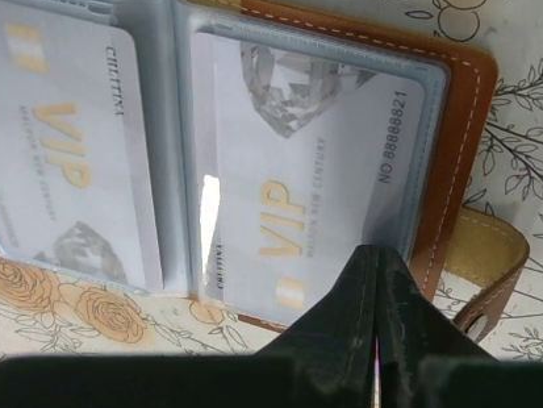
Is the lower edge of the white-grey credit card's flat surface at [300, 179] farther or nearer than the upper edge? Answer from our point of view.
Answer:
Farther.
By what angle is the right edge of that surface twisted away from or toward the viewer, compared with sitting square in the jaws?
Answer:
12° toward.
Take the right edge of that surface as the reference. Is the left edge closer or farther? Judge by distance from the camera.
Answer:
Farther.
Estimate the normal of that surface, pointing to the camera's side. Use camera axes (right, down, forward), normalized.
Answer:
(-0.36, 0.57, -0.74)
